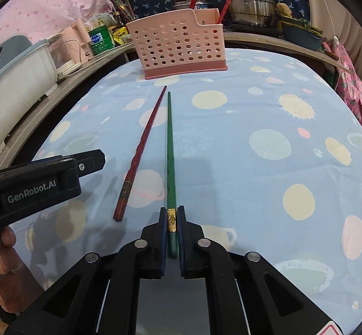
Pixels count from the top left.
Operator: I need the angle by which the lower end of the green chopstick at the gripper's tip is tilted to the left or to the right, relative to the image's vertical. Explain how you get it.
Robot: Ends: lower x=173, y=258; upper x=169, y=91
Result: 1 deg right
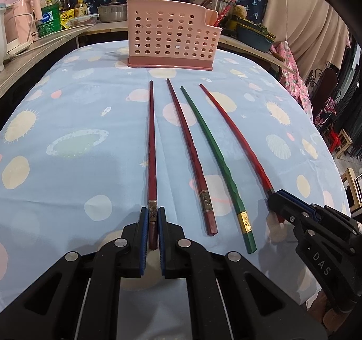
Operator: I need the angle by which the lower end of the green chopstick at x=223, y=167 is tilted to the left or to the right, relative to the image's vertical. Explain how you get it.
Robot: Ends: lower x=252, y=252; upper x=181, y=86
Result: 23 deg right
